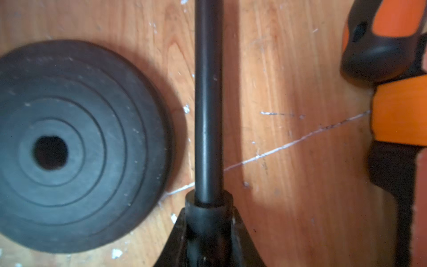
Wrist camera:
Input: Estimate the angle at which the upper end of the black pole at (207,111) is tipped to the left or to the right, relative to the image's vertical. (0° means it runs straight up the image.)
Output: 0°
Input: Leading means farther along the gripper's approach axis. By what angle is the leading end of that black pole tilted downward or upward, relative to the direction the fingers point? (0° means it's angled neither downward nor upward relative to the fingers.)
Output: up by 62°
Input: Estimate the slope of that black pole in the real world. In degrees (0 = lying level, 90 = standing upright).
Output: 4°
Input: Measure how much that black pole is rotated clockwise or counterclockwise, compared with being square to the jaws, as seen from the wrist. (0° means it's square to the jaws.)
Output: 0°
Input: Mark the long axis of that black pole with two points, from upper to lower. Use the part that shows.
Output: (208,0) and (207,206)
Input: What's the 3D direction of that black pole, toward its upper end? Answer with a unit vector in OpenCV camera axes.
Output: [0.01, -1.00, 0.00]
